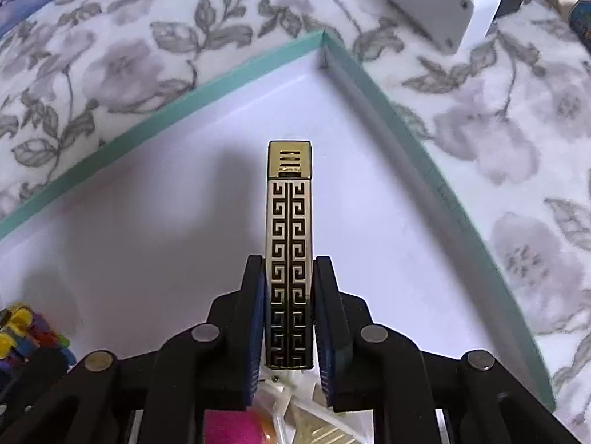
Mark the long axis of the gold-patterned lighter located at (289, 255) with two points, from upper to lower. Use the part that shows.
(290, 140) and (288, 368)

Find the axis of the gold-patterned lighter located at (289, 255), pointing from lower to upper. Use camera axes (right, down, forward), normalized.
x=0.00, y=-0.98, z=0.19

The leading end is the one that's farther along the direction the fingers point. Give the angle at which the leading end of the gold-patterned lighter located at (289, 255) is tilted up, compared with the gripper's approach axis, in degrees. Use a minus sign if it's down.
56

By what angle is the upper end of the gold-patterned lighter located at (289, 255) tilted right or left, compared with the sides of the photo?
0 degrees

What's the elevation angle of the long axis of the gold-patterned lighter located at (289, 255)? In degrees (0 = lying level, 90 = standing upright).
1 degree

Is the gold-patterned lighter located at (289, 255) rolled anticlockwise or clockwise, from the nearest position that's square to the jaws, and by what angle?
1 degree clockwise

